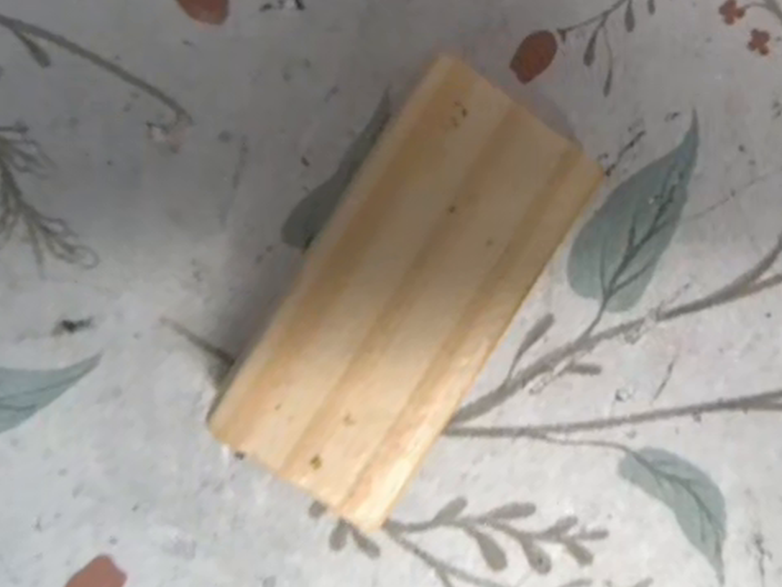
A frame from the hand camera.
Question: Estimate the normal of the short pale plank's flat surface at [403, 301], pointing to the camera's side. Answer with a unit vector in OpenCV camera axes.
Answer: (0.04, 0.24, -0.97)

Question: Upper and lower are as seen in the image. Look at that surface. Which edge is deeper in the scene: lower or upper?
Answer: the lower edge

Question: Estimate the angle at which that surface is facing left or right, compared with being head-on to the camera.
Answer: right by 3 degrees

